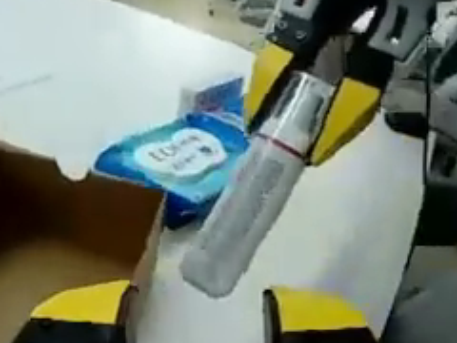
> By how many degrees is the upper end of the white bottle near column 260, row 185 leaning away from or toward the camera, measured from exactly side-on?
away by 2°
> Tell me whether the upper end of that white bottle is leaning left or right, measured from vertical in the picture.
right
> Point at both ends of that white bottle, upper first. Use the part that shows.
column 318, row 79 and column 198, row 289
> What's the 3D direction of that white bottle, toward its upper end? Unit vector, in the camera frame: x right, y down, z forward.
x=0.50, y=-0.87, z=0.03
